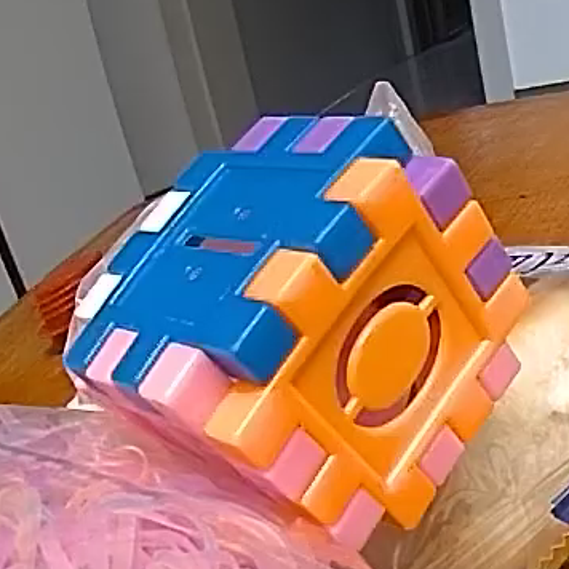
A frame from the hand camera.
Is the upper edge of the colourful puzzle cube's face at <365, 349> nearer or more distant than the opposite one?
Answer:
Nearer
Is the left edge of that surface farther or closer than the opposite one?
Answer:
Closer
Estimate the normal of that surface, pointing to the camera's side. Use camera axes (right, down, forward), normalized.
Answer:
x=0.61, y=0.10, z=-0.79
